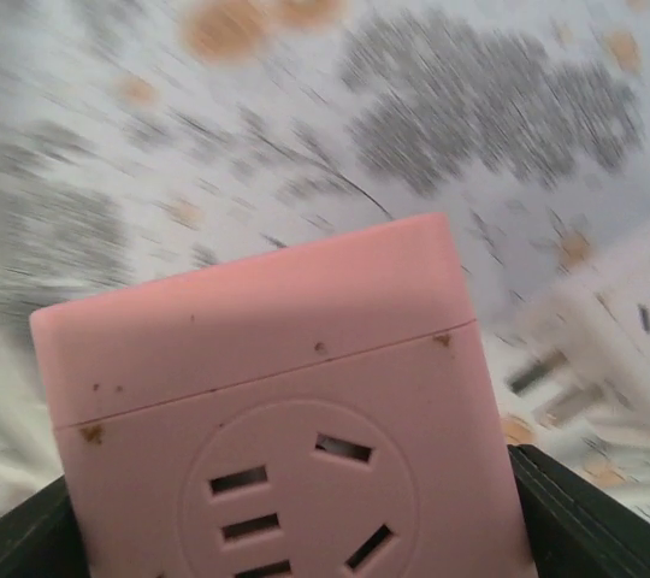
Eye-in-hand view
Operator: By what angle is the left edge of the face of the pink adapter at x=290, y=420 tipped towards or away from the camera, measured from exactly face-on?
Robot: 1 deg towards the camera
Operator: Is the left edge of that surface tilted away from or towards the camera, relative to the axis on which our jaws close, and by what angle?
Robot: 4 deg towards the camera
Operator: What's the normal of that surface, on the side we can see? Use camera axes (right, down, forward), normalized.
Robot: [0.07, 0.00, -1.00]
